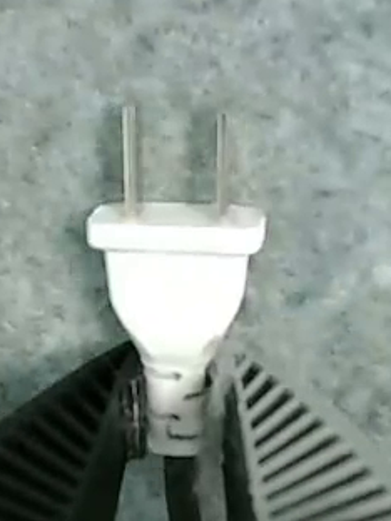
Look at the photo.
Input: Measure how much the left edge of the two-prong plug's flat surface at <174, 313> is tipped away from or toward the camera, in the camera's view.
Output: Away by 7 deg
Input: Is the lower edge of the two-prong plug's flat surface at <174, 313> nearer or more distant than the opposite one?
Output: More distant
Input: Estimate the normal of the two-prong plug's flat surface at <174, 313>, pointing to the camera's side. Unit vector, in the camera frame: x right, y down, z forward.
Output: [-0.08, 0.37, -0.93]
